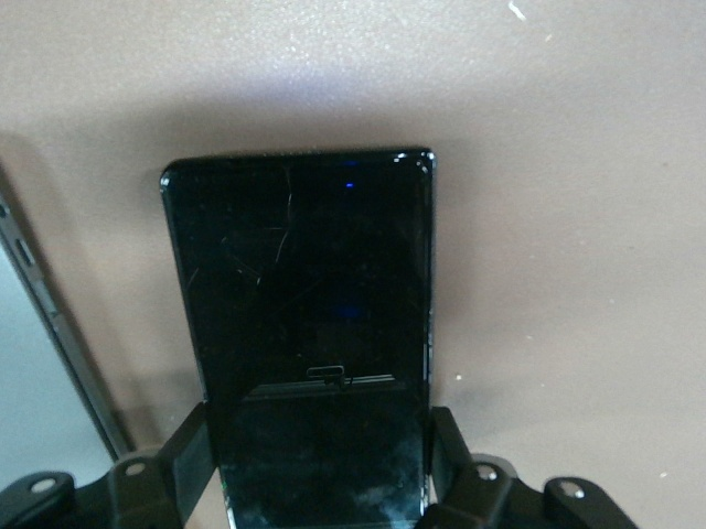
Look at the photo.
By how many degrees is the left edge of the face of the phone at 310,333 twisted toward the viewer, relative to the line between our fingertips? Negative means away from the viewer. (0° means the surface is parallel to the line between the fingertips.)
1
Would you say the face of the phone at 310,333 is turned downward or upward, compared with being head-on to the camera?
Downward
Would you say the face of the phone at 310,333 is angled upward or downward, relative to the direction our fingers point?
Downward
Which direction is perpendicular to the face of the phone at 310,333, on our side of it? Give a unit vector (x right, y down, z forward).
x=0.02, y=0.31, z=-0.95
